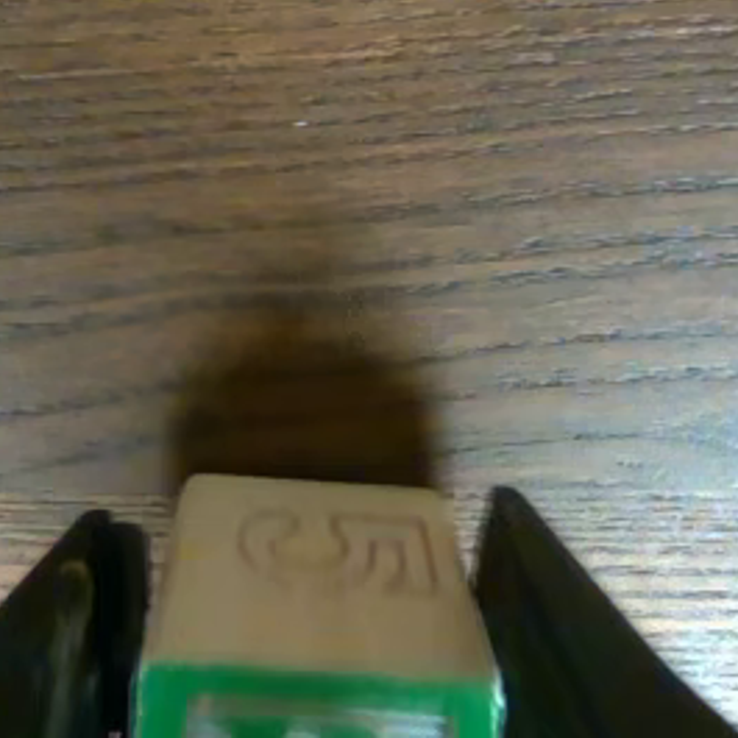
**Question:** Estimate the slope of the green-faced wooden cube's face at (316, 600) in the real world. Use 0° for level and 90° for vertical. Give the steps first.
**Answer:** Normal (right, down, forward): (0.11, -0.90, -0.42)
Up: (0.09, 0.34, -0.94)
Result: 84 deg

